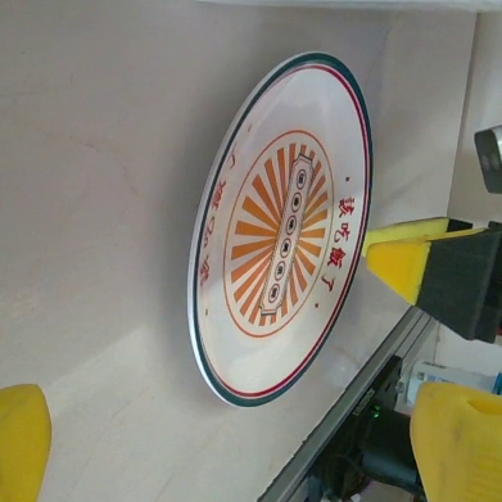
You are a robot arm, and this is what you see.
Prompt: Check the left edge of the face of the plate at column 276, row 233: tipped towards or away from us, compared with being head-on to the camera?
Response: towards us

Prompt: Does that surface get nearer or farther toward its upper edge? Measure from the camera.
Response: nearer

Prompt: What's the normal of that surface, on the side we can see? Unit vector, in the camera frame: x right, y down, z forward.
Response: (0.82, 0.22, -0.53)

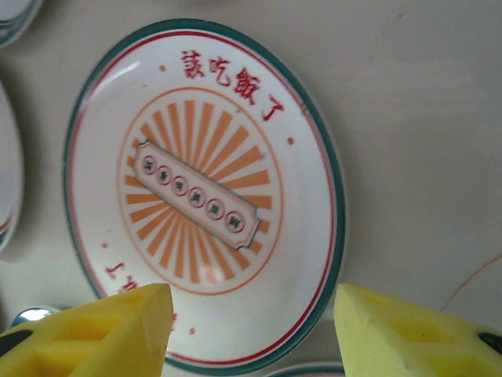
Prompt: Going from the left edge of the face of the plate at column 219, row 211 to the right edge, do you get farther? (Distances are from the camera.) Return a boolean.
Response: false

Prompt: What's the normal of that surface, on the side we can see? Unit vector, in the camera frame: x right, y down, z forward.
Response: (-0.49, 0.13, -0.87)

